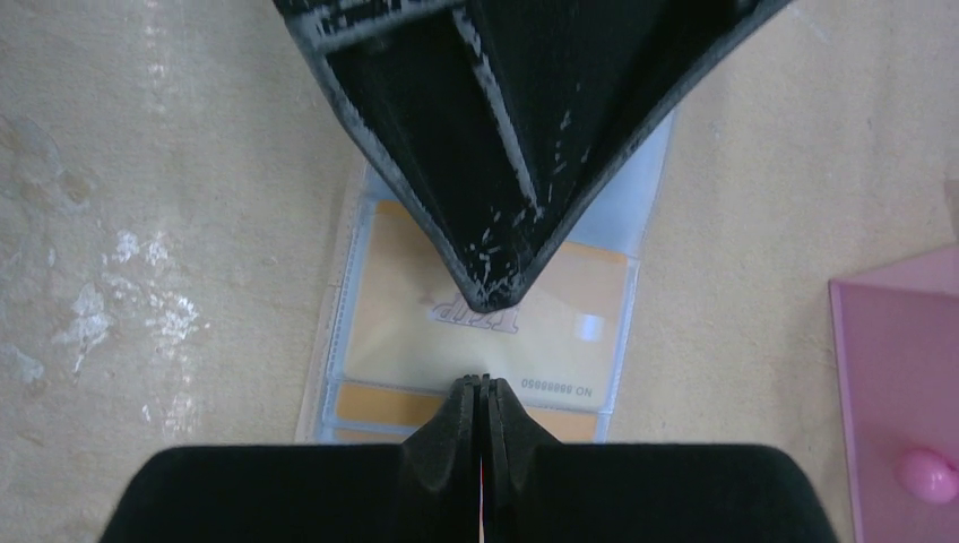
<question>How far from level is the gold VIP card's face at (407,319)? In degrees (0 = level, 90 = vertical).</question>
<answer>8 degrees</answer>
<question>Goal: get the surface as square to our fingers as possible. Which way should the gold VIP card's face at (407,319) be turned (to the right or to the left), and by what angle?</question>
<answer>Turn it to the left by 7 degrees</answer>
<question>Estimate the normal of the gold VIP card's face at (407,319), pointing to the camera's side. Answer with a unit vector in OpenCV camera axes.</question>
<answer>(0.10, 0.04, -0.99)</answer>
